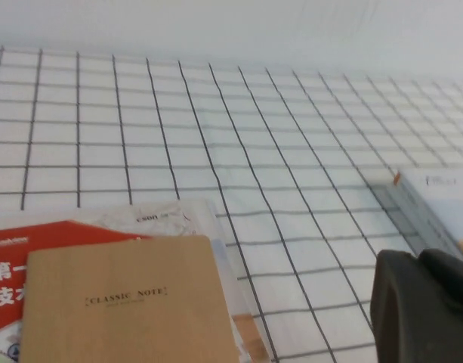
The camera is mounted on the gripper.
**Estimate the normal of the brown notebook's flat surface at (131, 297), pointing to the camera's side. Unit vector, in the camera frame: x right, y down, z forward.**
(0.14, -0.74, -0.65)

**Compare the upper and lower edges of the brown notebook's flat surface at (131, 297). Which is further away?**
Upper.

